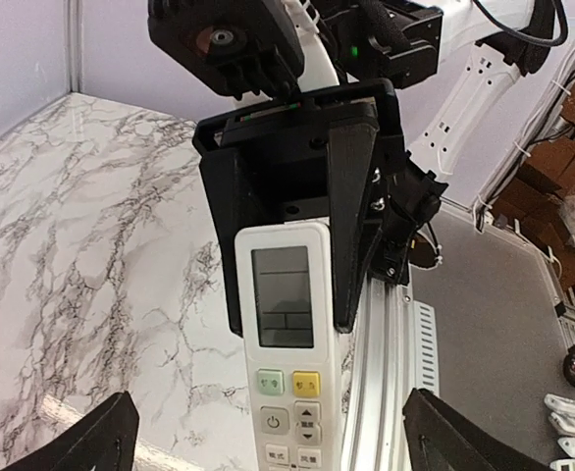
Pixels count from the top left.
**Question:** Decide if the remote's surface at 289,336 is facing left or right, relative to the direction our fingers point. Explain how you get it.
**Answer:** Normal (right, down, forward): [-0.28, 0.00, -0.96]
Fingers: [-0.05, -0.39, 0.92]
Result: Left

